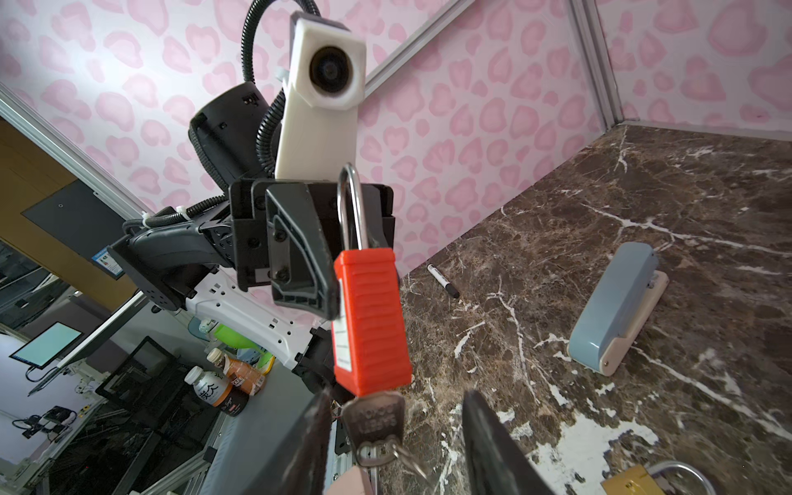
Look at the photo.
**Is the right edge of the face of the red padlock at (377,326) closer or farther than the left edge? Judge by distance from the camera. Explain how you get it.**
Normal (right, down, forward): x=0.29, y=-0.26, z=-0.92
Result: Farther.

